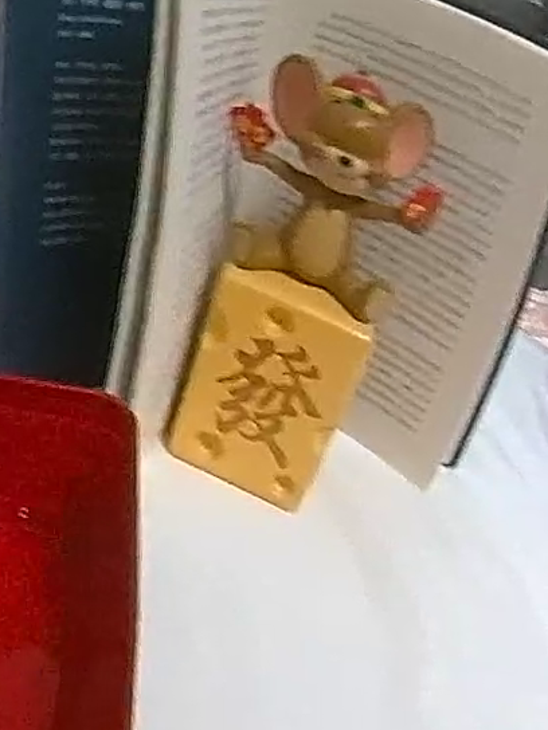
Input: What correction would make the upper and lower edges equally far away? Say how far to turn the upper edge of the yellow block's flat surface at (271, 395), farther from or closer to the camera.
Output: turn it farther from the camera by 26°
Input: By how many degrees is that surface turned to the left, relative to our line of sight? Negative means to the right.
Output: 9
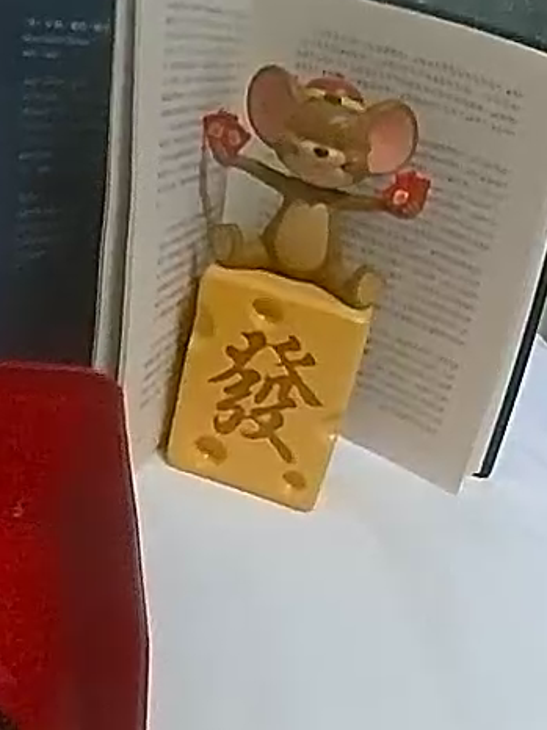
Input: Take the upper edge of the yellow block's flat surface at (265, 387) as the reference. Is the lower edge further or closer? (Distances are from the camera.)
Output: further
